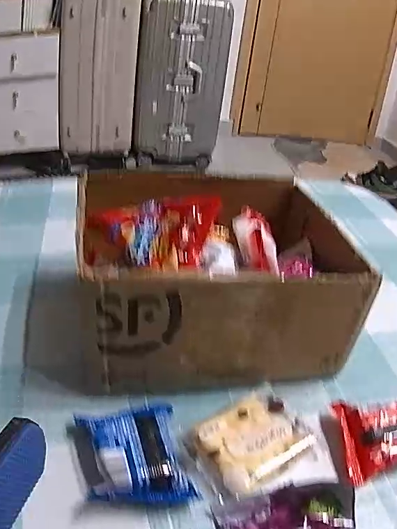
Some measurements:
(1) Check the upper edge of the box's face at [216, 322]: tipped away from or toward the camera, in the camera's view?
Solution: toward
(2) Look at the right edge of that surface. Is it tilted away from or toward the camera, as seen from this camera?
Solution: away
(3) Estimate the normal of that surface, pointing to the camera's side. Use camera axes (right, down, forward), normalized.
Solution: x=0.16, y=0.56, z=-0.81
